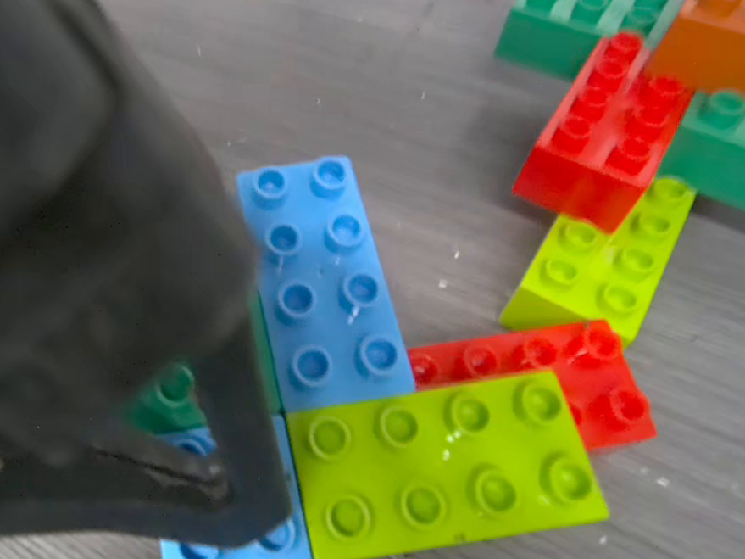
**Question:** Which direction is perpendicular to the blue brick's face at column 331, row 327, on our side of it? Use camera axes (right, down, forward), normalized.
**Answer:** x=0.23, y=-0.52, z=-0.82

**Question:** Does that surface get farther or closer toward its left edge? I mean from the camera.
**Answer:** Closer.

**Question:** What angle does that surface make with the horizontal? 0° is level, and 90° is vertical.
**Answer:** 7 deg.

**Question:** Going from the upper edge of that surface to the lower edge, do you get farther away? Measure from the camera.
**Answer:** No.

